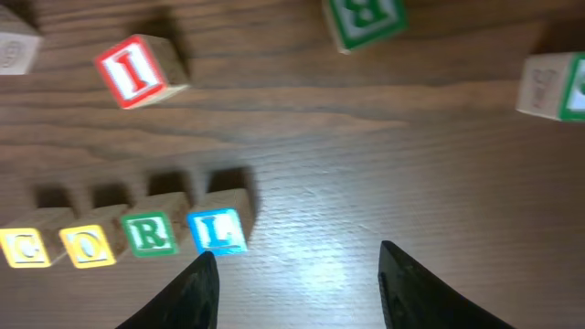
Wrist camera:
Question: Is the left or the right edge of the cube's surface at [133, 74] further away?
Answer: Left

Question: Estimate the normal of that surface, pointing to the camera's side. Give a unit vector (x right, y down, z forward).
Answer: x=-0.08, y=0.31, z=-0.95

